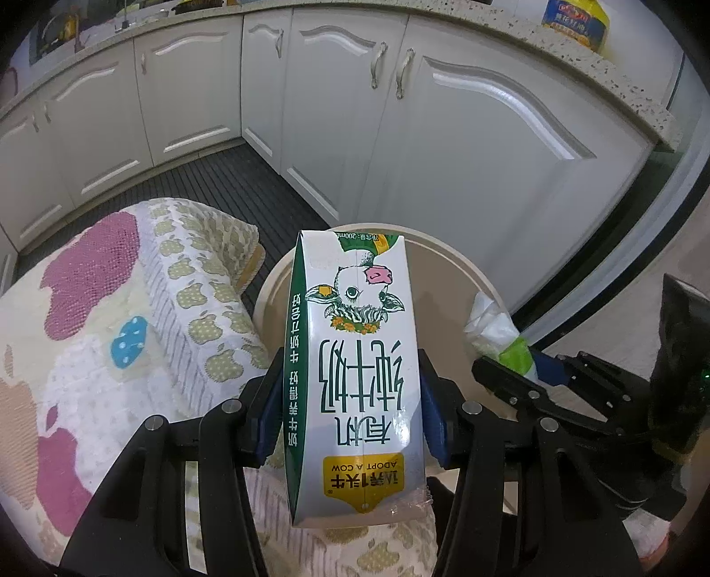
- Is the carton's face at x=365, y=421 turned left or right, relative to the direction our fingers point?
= Right.
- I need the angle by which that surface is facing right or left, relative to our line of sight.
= Right by 13°.
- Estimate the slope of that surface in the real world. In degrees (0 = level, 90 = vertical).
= 13°.
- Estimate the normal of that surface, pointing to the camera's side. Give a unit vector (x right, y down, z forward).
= [0.19, -0.37, -0.91]
